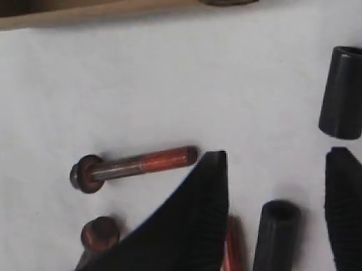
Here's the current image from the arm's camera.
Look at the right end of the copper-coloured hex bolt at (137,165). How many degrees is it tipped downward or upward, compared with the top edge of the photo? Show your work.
Ends: right (197,153); left (70,178)
Result: Up by 11°

